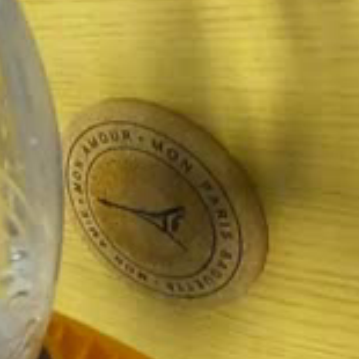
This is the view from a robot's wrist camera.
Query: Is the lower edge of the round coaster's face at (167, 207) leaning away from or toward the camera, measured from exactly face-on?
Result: Away from the camera.
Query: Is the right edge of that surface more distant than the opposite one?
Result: No.
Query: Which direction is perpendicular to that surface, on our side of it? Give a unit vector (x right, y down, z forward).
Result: [-0.62, 0.49, -0.61]
